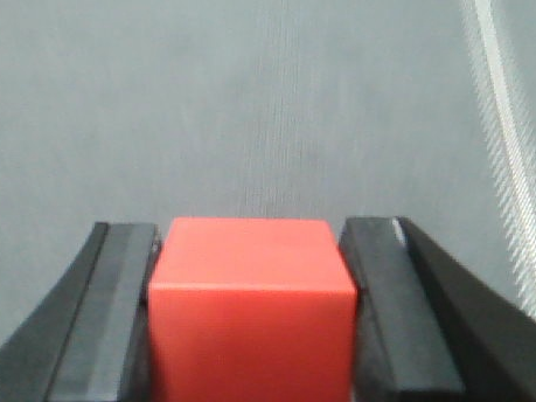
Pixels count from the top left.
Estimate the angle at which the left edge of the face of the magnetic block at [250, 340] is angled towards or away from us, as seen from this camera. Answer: towards us by 4 deg
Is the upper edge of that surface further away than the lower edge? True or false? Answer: false
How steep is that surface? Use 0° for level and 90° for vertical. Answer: 48 deg
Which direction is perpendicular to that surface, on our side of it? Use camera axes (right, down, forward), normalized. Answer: (0.09, 0.36, -0.93)
